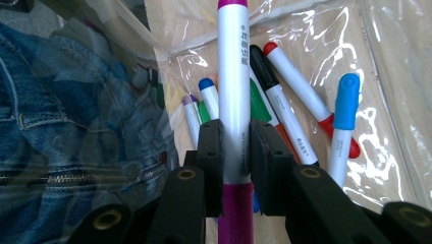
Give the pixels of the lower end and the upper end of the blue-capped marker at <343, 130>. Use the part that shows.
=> <335, 185> and <350, 73>
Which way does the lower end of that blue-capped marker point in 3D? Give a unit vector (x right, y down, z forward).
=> x=-0.04, y=0.99, z=0.16
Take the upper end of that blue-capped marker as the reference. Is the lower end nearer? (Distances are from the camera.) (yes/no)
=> No
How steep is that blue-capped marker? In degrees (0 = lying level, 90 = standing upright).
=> 9°
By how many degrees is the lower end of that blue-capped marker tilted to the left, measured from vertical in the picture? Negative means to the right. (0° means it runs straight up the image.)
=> 8
